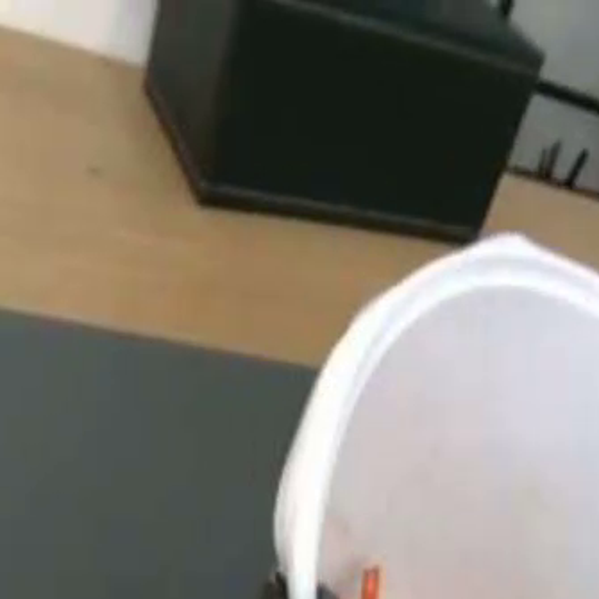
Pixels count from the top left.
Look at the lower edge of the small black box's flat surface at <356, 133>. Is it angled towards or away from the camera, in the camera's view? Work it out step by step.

Normal (right, down, forward): (0.36, 0.52, -0.78)
Result: away from the camera

